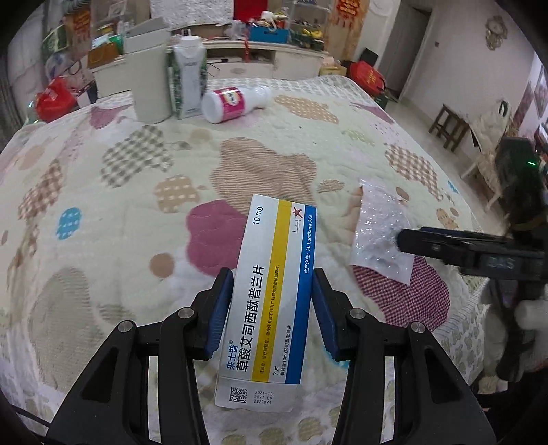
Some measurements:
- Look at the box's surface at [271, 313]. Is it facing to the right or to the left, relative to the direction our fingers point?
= Right
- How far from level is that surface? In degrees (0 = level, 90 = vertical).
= 7 degrees
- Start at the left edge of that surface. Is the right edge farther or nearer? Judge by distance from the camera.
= Farther
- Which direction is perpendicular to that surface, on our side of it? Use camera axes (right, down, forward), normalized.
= x=0.17, y=-0.46, z=-0.87
